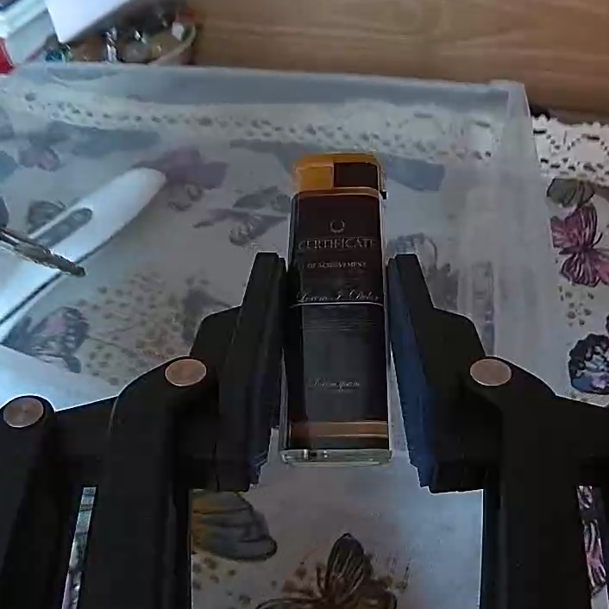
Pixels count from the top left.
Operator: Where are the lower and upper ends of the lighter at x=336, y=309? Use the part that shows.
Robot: x=339, y=464 and x=334, y=153
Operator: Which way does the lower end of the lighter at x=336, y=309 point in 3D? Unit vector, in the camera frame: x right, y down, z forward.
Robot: (-0.02, 0.91, -0.40)
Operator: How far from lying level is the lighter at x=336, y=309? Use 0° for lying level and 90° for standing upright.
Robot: 11 degrees
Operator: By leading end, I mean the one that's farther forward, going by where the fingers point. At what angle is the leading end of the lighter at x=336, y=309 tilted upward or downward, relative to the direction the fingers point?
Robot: 34 degrees up
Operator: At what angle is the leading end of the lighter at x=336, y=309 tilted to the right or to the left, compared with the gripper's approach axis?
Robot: 1 degree left
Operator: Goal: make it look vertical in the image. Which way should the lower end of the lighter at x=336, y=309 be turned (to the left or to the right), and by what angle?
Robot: turn it 1 degree left
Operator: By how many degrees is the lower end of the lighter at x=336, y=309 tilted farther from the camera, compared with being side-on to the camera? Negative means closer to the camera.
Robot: -26
